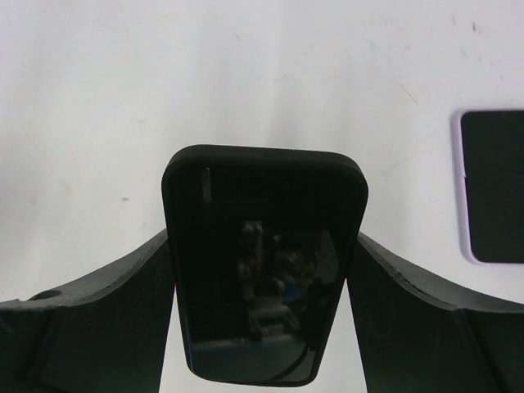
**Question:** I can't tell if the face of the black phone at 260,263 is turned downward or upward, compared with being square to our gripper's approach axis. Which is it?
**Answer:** Up

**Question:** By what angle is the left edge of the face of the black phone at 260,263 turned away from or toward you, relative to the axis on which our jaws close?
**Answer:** 0°

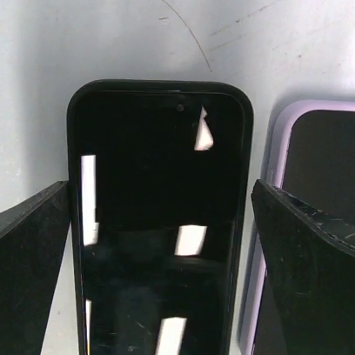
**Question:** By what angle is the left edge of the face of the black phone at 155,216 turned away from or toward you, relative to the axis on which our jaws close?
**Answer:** 7° toward

